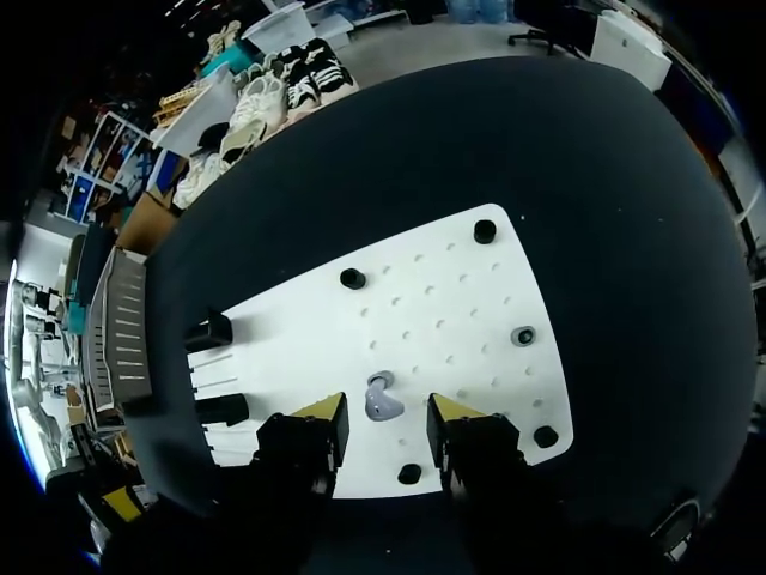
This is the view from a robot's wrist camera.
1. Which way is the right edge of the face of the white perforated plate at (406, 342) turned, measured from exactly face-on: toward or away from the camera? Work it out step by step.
Normal (right, down, forward): x=-0.28, y=-0.19, z=-0.94
Result: Toward
